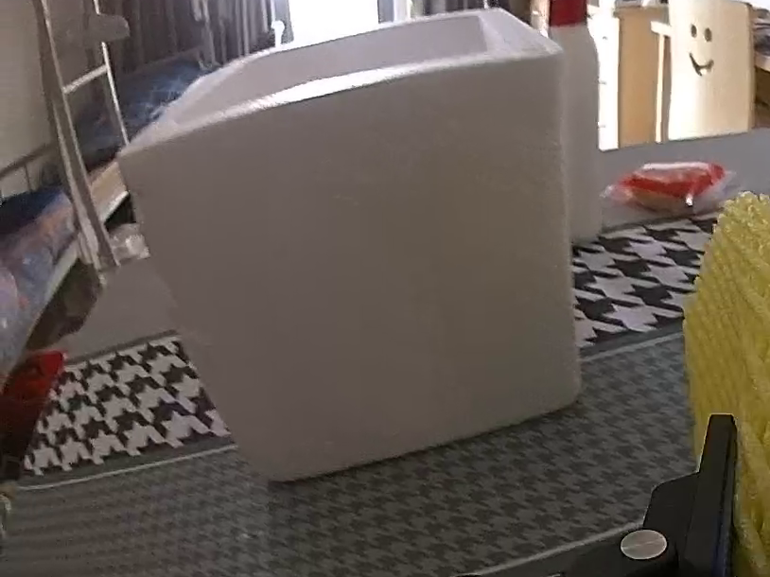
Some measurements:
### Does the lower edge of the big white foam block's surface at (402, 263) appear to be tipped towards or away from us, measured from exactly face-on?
away

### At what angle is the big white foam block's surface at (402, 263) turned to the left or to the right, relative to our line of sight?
2 deg right

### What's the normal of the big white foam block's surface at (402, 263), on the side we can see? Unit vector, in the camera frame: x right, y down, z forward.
x=0.02, y=0.51, z=-0.86

